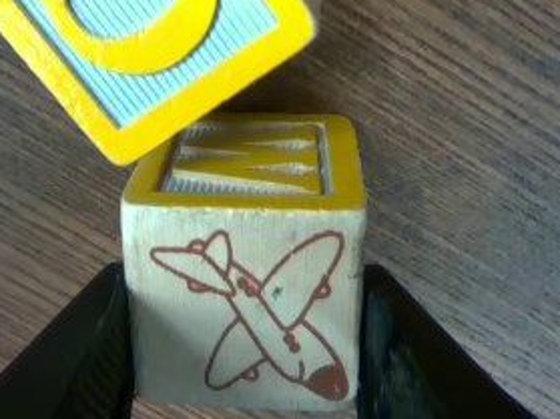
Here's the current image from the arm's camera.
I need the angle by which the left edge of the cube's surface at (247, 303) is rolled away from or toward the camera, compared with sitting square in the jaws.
away from the camera by 5 degrees
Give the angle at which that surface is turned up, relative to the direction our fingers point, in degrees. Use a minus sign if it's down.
8
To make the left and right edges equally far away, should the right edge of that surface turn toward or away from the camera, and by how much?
turn it away from the camera by 7 degrees
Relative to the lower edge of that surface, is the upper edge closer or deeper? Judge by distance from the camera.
closer
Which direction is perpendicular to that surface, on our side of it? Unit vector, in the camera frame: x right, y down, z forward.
x=-0.05, y=0.50, z=-0.87
